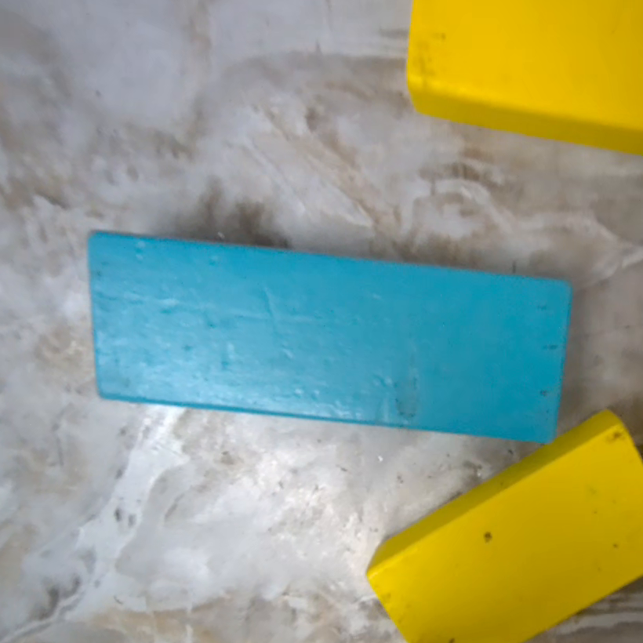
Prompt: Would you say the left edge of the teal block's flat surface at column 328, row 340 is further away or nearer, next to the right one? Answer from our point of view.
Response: Further away.

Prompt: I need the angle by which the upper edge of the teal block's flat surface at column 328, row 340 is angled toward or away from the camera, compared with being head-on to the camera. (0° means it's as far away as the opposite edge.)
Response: Toward by 3°.

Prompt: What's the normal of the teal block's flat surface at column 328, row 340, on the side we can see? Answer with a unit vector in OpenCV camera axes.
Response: x=-0.28, y=0.03, z=-0.96

